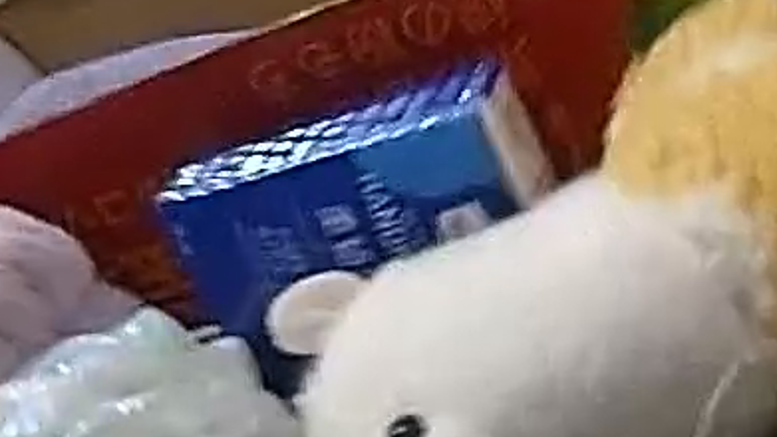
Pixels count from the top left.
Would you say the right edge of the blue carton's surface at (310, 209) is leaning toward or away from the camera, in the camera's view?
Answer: toward the camera
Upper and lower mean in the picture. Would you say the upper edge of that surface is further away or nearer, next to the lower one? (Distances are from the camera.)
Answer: nearer
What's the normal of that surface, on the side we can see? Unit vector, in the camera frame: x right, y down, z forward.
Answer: [-0.30, 0.33, -0.90]
